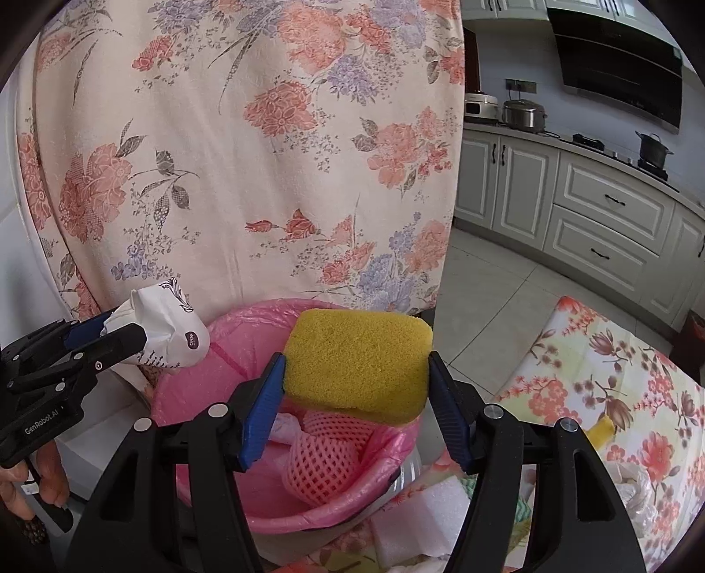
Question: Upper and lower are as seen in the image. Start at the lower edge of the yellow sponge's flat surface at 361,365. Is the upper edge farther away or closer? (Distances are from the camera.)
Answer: Farther away

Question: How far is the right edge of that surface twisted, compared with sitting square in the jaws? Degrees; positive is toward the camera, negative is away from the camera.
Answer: 4

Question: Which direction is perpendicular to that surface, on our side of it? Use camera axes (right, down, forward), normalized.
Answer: (-0.07, -0.63, -0.77)

